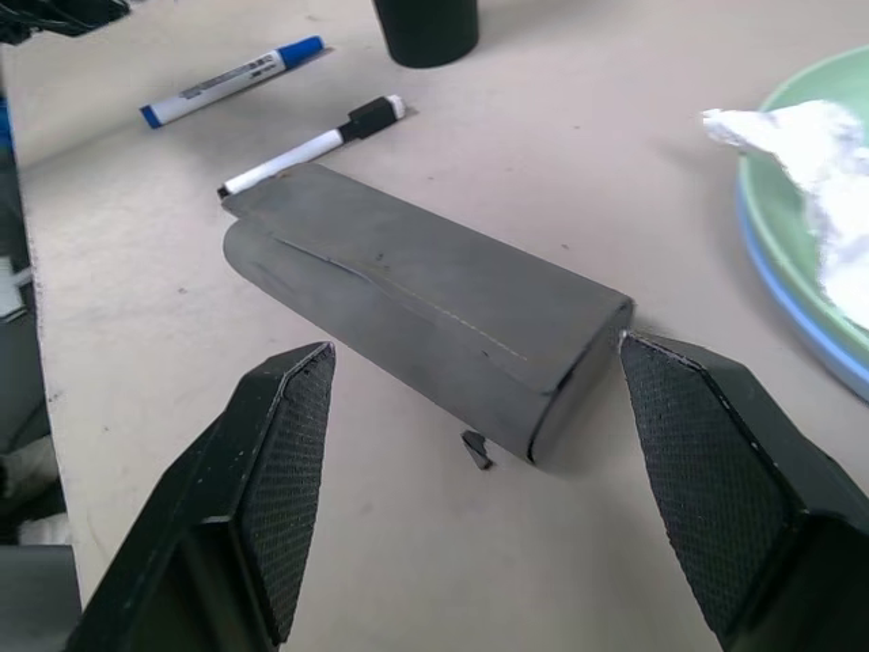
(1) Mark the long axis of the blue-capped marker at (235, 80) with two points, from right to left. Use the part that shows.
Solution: (322, 42) and (146, 120)
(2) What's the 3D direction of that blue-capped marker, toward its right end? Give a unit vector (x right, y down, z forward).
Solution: [0.86, -0.47, 0.17]
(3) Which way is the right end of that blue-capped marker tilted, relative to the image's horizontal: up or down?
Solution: up
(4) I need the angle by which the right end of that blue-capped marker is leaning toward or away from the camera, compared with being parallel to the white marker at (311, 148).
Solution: toward the camera by 3 degrees
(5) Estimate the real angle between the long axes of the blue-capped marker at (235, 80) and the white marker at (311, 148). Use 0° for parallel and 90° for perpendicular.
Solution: 3 degrees
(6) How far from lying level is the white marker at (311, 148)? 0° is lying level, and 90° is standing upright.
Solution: 1 degree
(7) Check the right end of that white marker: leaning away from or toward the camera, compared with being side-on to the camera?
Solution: away from the camera
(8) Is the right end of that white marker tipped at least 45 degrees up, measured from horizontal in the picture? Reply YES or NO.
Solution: NO
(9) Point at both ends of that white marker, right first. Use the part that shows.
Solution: (404, 104) and (218, 193)
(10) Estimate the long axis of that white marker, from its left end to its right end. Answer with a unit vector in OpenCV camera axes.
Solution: [0.84, -0.49, 0.21]
